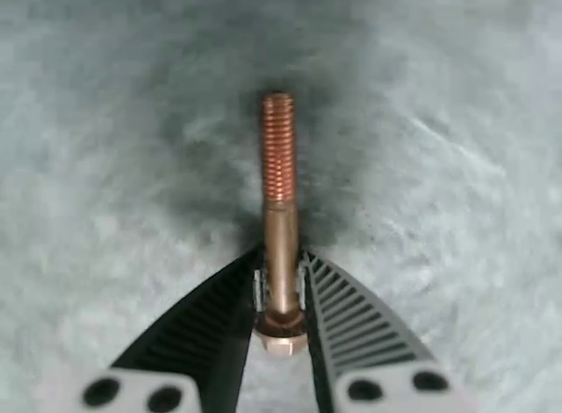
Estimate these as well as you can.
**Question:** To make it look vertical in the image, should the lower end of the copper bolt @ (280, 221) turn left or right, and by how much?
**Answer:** turn it left by 1°

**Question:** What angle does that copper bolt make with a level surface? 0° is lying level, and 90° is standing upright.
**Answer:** 3°

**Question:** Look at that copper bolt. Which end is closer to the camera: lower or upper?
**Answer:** the upper end

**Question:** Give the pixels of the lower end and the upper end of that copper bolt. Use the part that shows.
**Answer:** (284, 353) and (277, 93)

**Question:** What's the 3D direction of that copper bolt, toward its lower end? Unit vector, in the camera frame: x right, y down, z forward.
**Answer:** x=0.02, y=0.93, z=0.35

